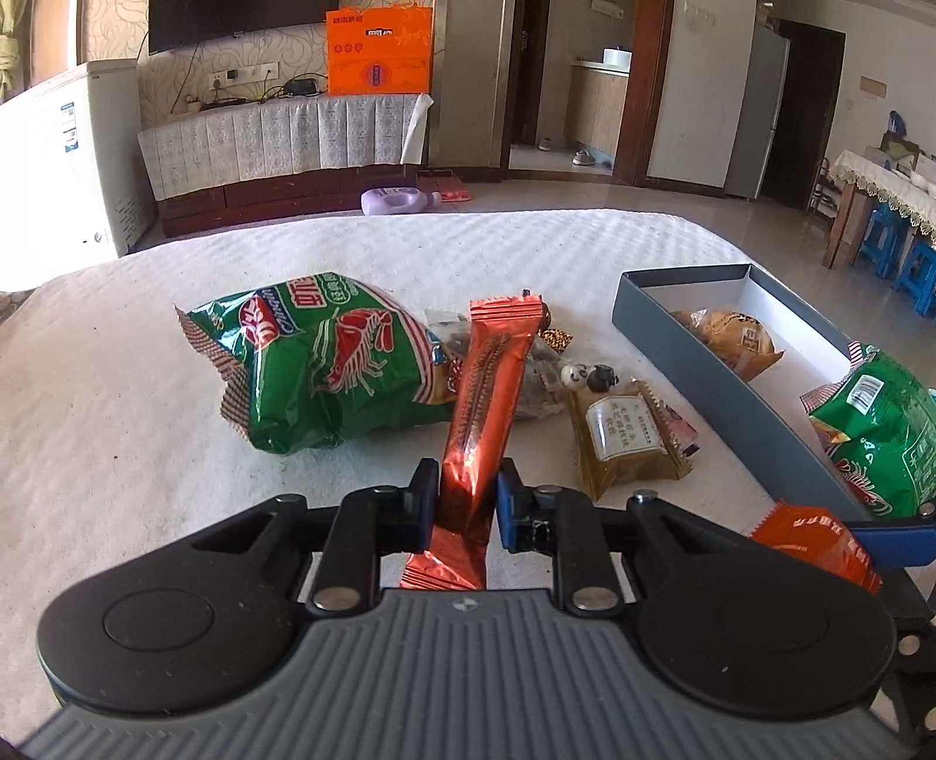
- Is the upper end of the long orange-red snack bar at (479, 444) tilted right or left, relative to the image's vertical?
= Right
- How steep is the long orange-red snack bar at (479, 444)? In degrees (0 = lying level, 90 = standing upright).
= 27 degrees
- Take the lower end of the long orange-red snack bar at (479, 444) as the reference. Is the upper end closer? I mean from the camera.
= No
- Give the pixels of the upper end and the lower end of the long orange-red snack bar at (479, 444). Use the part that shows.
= (510, 288) and (445, 598)
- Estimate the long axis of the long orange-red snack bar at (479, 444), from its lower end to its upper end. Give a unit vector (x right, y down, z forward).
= x=0.20, y=-0.91, z=0.36
